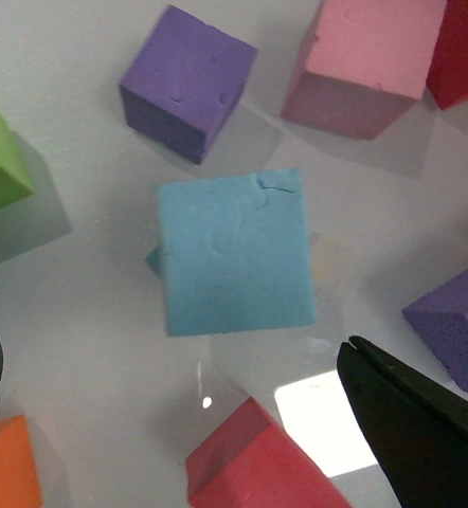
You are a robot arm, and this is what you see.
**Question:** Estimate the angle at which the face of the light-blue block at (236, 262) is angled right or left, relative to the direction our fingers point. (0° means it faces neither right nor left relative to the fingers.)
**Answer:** 8 degrees left.

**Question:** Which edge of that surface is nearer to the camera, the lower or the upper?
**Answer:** The lower edge.

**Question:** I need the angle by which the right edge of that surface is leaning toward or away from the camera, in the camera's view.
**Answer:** 9 degrees away from the camera.

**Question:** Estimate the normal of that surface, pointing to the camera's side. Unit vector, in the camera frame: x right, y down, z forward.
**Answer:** [0.15, -0.16, -0.97]

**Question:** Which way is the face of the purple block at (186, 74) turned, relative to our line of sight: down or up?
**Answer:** Up.

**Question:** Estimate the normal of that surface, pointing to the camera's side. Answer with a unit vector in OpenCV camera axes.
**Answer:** [0.19, -0.13, -0.97]

